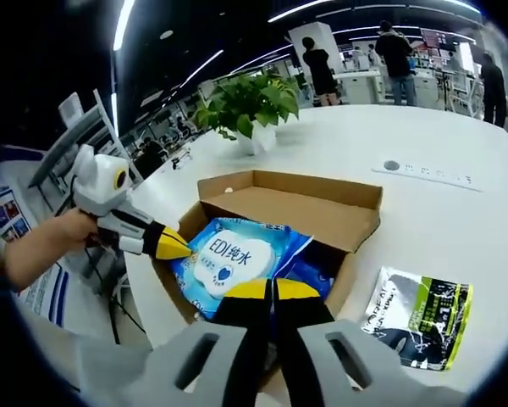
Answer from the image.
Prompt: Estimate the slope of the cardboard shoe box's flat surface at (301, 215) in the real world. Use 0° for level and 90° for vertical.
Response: 29 degrees

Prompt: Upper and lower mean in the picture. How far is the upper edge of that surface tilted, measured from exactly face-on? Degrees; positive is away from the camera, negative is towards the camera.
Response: 69

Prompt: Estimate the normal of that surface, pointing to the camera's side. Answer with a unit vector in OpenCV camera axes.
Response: (-0.05, -0.95, -0.30)

